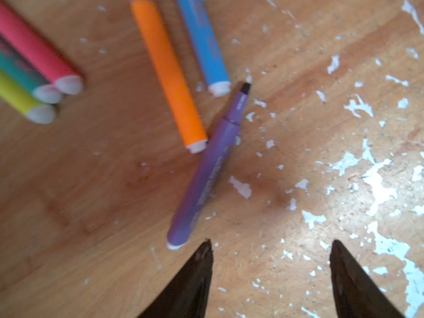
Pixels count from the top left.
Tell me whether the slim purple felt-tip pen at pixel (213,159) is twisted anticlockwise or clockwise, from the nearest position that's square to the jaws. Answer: Clockwise.
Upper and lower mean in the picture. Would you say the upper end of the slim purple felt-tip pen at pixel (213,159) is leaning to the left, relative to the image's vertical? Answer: No.
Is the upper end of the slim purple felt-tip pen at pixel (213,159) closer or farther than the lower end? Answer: Closer.
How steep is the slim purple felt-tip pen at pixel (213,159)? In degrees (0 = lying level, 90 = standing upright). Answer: 2 degrees.
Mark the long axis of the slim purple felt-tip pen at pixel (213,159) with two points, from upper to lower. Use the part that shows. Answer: (249,83) and (171,249)
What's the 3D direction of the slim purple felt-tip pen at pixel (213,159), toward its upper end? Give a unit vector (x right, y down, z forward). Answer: x=0.41, y=-0.86, z=-0.30
